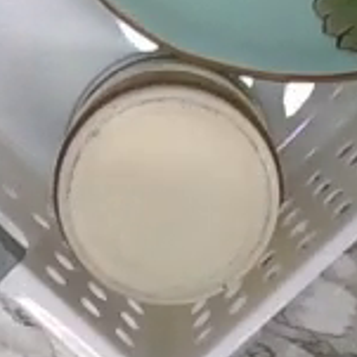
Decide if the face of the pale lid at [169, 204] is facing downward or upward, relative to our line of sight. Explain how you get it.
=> Normal (right, down, forward): x=-0.02, y=0.18, z=-0.98
Result: down
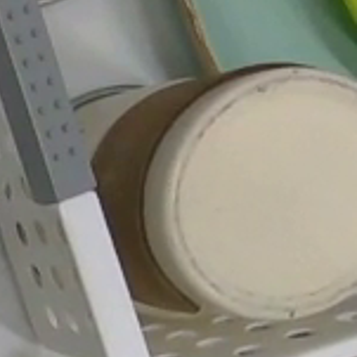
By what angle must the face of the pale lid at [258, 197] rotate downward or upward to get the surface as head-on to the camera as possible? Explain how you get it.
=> Normal (right, down, forward): x=0.47, y=-0.02, z=-0.88
Result: 0°
